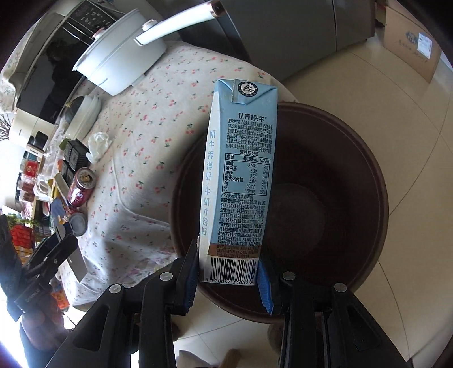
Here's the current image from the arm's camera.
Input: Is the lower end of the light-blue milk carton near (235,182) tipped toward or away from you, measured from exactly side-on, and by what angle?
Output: away by 4°
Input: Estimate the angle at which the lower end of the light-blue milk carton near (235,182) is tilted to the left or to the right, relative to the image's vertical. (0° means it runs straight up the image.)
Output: left by 6°
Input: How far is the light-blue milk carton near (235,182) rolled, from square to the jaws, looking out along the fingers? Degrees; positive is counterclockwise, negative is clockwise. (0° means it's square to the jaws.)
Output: -6
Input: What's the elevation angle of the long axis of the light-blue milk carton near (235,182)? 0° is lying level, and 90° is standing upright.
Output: 18°
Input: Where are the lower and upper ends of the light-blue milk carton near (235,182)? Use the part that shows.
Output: (223,284) and (246,80)
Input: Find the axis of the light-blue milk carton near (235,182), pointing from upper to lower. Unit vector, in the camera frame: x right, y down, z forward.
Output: x=-0.10, y=0.99, z=0.06
